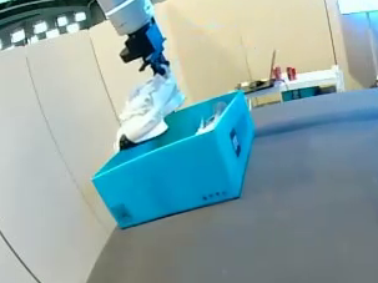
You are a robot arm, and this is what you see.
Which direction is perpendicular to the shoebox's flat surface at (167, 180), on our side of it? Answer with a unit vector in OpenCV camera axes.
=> (-0.27, 0.39, -0.88)
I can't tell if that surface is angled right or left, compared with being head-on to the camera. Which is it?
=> Left
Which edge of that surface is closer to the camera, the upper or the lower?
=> The upper edge
